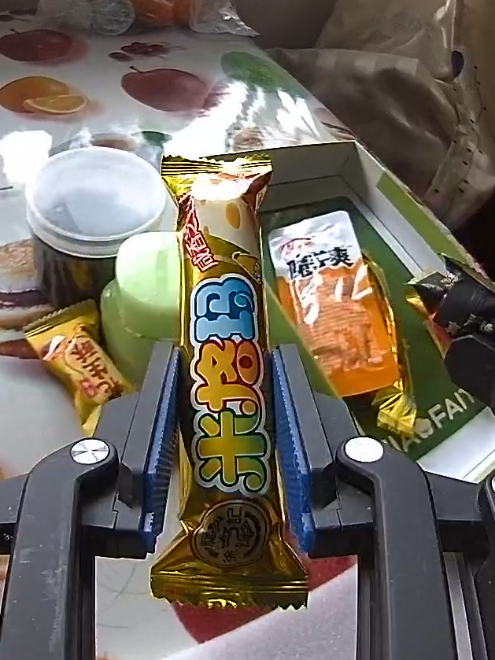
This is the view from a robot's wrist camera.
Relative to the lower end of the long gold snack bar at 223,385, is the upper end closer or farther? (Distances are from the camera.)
farther
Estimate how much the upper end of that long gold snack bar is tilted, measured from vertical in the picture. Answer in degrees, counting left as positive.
2
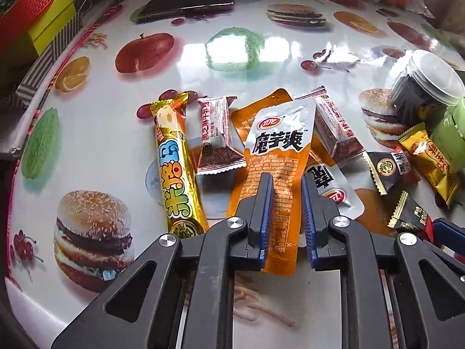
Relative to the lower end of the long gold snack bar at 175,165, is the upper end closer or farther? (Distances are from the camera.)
farther
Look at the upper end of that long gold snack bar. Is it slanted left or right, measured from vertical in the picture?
left
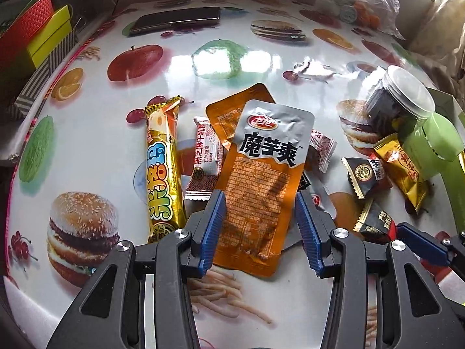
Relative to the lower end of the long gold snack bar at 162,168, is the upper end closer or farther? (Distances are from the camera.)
farther
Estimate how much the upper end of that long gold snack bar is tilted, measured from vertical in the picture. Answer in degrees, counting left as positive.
3
